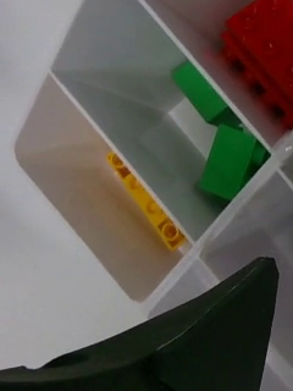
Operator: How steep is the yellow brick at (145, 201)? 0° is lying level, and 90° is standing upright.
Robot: 2 deg
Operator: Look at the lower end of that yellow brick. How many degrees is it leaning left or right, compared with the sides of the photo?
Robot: 37 deg right
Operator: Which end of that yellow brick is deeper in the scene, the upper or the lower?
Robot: Upper
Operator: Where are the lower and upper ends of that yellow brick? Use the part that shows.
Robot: (180, 248) and (108, 152)
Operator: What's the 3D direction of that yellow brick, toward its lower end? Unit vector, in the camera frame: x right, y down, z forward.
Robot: x=0.52, y=0.77, z=-0.36
